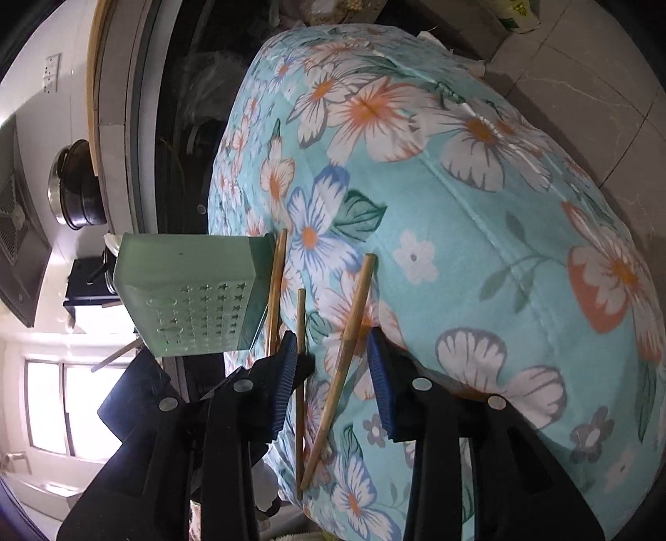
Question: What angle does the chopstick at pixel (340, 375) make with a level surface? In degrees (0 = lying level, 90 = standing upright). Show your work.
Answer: Ends: upper (371, 253); lower (302, 492)
Axis, lower to upper (right, down, forward): (0.18, -0.92, -0.35)
Up: (-0.81, 0.04, -0.58)
Result: 1 degree

